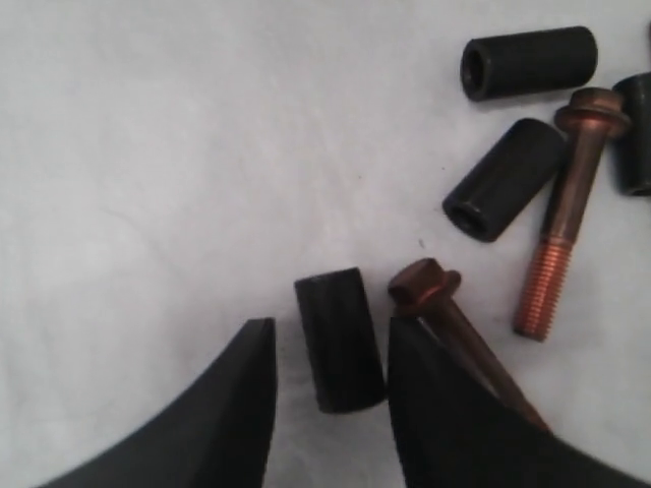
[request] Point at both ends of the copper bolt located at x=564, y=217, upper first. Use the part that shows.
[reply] x=603, y=88 and x=528, y=337
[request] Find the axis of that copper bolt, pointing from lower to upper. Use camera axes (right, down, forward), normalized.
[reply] (0.30, -0.95, 0.00)
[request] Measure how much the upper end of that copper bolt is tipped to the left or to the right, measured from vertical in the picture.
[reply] 17 deg to the right
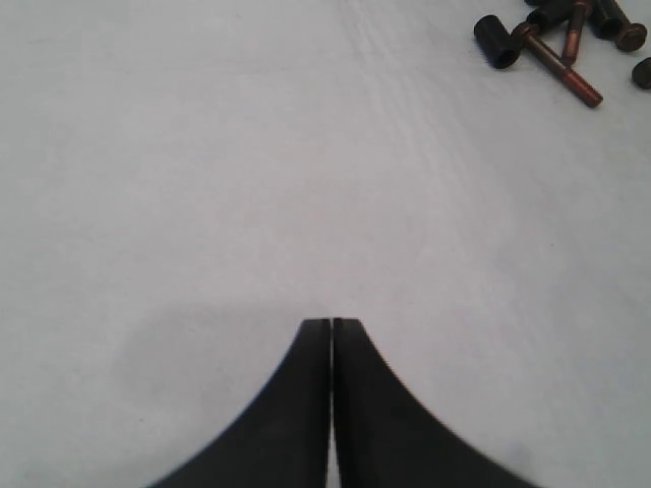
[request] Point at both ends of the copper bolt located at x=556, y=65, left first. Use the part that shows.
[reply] x=516, y=27 and x=597, y=104
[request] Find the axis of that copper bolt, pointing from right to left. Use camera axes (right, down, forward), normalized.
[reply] (-0.56, -0.78, 0.27)
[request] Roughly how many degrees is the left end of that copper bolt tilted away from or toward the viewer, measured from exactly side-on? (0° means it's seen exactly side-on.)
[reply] 14 deg away from the viewer
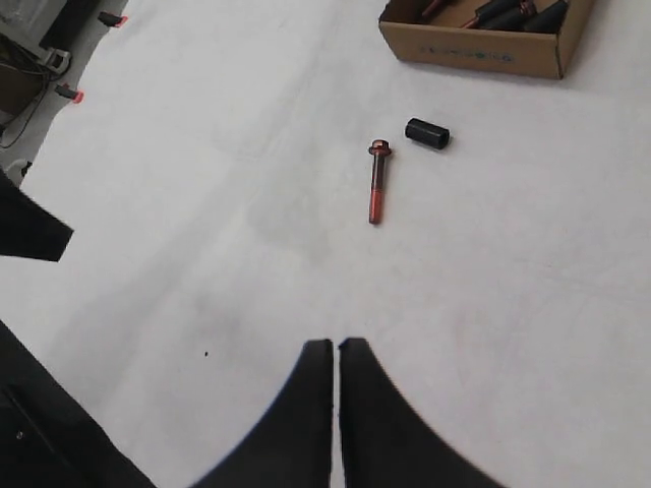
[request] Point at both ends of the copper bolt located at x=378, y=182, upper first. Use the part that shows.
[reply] x=381, y=139 and x=375, y=224
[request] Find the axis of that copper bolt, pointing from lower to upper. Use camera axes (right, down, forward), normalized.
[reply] (0.09, -0.97, 0.24)
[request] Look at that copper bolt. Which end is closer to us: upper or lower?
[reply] the lower end
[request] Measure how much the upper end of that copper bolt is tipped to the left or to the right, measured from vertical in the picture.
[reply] 4 deg to the right
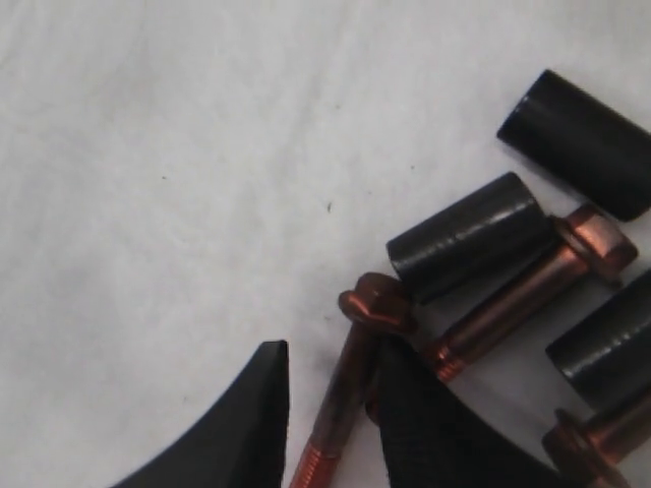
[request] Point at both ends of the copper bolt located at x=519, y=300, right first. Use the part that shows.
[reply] x=615, y=226 and x=431, y=368
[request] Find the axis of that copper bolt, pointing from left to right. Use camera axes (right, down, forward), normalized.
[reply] (0.70, -0.65, -0.29)
